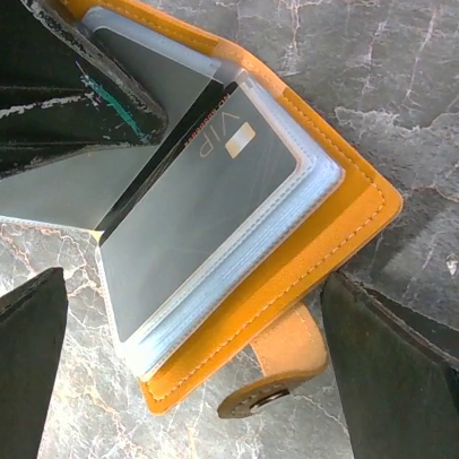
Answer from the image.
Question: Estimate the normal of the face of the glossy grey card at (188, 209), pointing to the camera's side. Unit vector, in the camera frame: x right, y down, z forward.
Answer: x=-0.65, y=-0.35, z=-0.68

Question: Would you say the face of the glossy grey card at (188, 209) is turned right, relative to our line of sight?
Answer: No.

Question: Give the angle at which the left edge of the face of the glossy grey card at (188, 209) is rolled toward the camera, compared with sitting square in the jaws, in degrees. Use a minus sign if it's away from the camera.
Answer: -44

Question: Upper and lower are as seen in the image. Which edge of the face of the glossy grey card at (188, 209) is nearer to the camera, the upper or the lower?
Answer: Lower.

